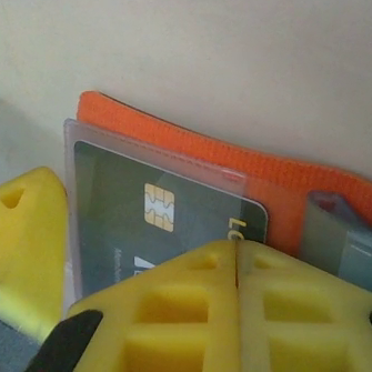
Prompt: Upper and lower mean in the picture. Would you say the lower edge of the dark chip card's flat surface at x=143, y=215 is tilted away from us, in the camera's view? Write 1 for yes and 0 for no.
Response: 1

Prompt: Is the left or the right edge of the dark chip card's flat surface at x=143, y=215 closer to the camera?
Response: Right.

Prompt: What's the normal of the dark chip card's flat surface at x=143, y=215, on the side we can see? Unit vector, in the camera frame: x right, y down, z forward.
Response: (-0.60, 0.37, -0.70)

